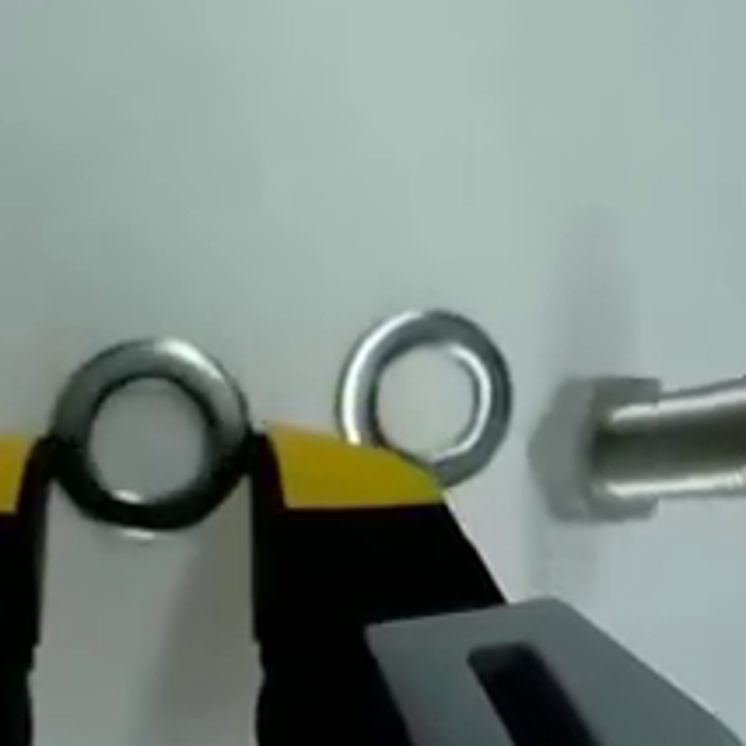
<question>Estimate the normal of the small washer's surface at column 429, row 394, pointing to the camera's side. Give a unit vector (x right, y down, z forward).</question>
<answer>[0.28, -0.10, -0.96]</answer>
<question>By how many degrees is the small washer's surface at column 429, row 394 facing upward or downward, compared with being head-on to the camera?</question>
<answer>4 deg upward</answer>
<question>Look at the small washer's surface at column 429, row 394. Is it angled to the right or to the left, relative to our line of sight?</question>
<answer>to the right</answer>
